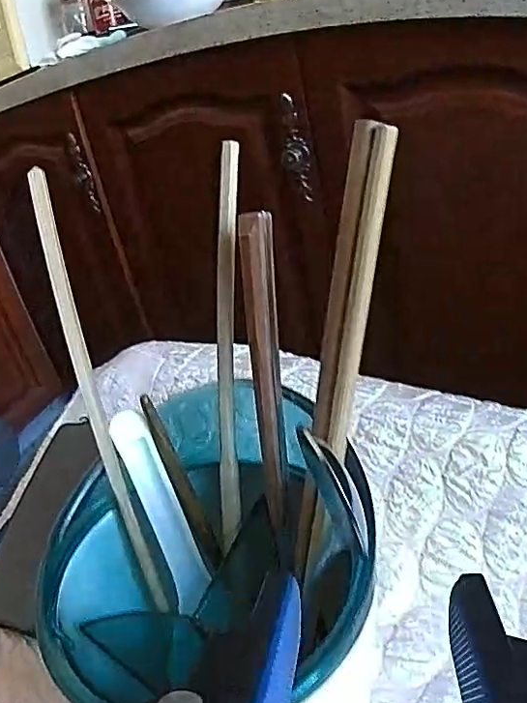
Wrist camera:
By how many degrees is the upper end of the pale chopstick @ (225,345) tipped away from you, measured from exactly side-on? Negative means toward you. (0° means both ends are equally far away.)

-9

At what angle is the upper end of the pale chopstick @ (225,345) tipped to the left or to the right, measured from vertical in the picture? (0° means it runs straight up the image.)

0 degrees

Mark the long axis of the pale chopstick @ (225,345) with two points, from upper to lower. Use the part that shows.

(230,140) and (232,552)

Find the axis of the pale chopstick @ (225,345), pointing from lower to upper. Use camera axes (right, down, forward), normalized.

[0.00, -0.99, -0.15]

